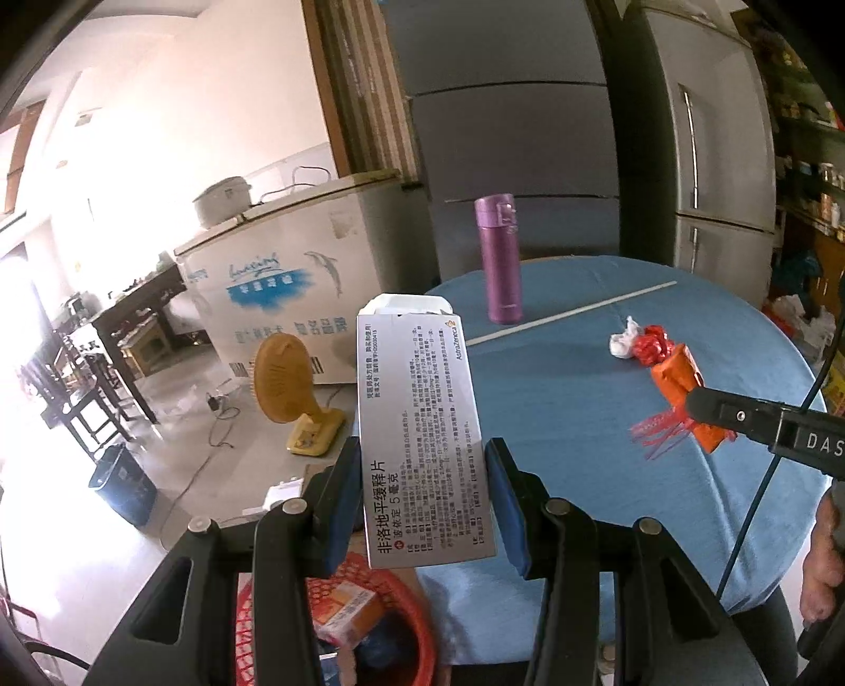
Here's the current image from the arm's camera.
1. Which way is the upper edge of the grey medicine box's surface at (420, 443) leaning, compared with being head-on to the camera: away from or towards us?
away
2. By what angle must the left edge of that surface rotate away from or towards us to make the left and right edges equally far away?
turn it 7 deg away from us
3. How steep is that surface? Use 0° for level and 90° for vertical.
32 deg
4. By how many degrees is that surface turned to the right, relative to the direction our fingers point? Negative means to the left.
8
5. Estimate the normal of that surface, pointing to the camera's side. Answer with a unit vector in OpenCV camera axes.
(0.12, -0.51, -0.85)
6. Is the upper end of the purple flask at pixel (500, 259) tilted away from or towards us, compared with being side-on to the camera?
towards
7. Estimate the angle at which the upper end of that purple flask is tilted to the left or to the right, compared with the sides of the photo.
5 deg left
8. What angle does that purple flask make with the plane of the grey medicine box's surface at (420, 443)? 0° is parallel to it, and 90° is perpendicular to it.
59 deg
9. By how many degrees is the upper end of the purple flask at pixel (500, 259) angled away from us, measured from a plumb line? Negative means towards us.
-2
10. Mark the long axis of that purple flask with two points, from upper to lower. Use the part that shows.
(494, 194) and (504, 325)
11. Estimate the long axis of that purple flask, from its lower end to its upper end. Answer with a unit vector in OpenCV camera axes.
(-0.17, -0.83, -0.54)
